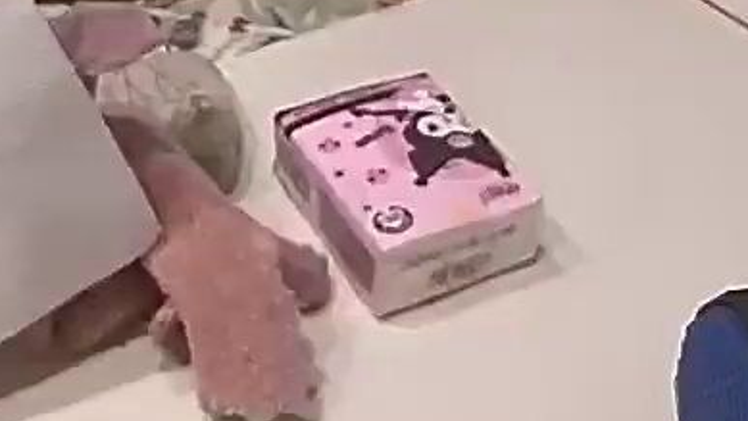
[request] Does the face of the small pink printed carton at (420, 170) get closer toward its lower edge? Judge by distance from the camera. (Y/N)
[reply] Y
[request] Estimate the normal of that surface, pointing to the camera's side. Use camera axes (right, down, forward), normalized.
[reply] [0.04, -0.76, -0.65]
